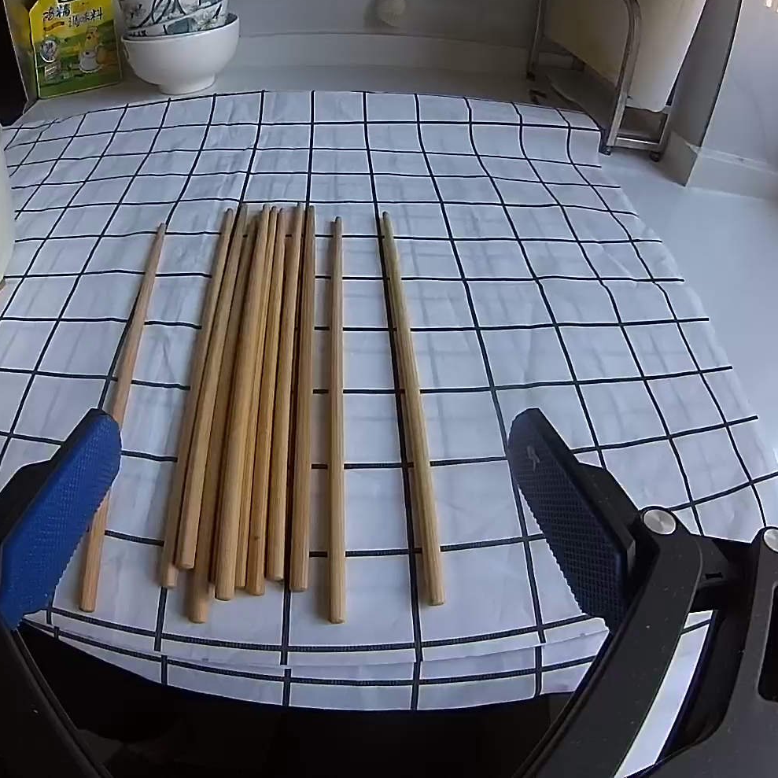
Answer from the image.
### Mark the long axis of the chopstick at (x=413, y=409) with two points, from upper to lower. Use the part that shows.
(x=381, y=213) and (x=435, y=605)

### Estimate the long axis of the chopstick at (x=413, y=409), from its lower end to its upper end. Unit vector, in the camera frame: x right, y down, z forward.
(-0.10, -0.82, 0.56)

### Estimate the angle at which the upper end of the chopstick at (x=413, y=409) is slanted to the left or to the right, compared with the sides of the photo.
to the left by 8 degrees

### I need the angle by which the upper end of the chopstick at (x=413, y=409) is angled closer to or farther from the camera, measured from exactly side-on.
farther from the camera by 38 degrees

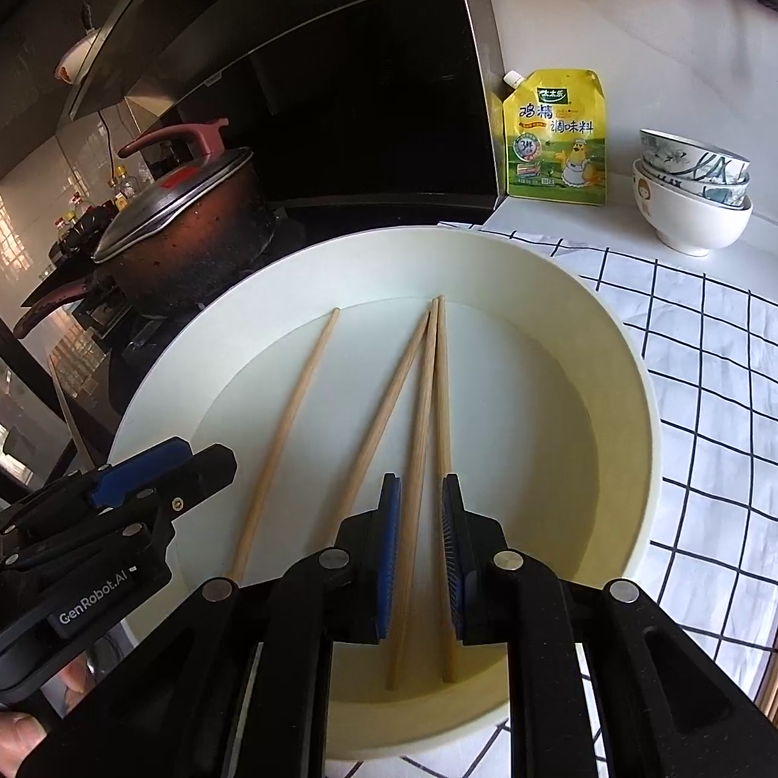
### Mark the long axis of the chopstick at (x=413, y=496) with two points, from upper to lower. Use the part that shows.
(x=435, y=298) and (x=390, y=690)

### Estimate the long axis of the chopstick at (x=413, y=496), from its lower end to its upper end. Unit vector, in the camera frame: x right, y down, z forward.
(0.15, -0.81, 0.57)

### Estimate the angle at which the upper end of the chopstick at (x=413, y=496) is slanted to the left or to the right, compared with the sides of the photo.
to the right by 7 degrees

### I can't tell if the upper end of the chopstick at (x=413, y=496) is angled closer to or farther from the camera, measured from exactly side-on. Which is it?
farther from the camera

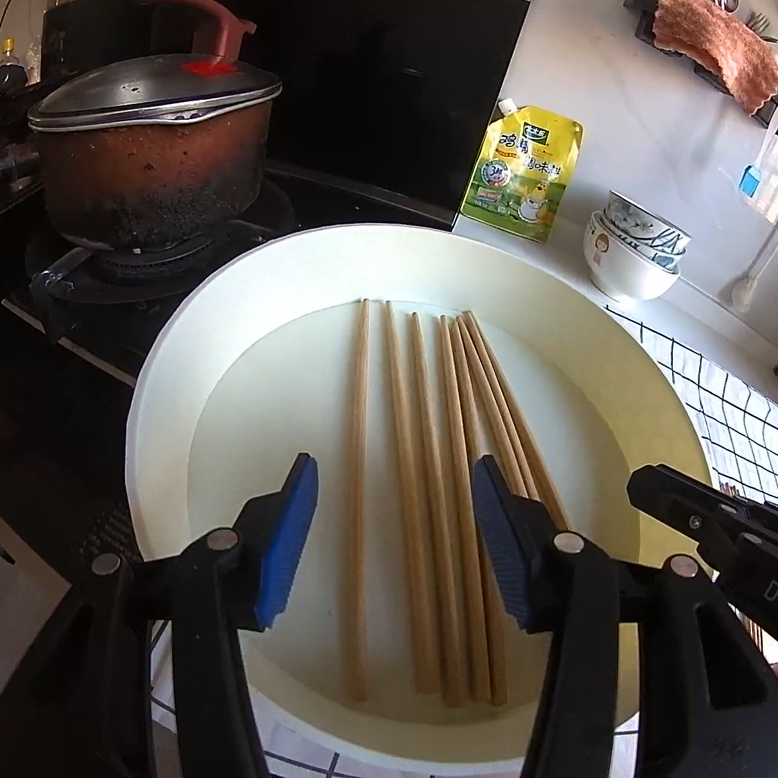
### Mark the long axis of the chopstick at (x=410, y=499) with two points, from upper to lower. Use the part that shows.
(x=389, y=301) and (x=430, y=693)

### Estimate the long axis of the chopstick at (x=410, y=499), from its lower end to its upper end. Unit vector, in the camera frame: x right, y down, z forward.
(-0.06, -0.78, 0.62)

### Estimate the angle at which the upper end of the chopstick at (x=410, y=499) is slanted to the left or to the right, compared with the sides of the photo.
to the left by 6 degrees

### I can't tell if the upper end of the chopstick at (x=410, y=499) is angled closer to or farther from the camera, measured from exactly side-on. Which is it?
farther from the camera

